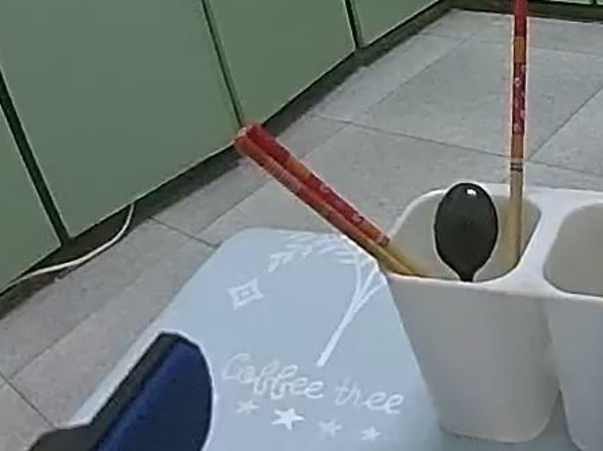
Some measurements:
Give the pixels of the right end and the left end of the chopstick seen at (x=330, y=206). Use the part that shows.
(x=422, y=282) and (x=241, y=129)

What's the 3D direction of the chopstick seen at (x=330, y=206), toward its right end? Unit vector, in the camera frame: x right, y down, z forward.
(0.69, 0.55, 0.48)

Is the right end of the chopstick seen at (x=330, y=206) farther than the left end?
yes

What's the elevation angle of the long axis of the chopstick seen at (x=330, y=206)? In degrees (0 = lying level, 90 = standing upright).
61 degrees

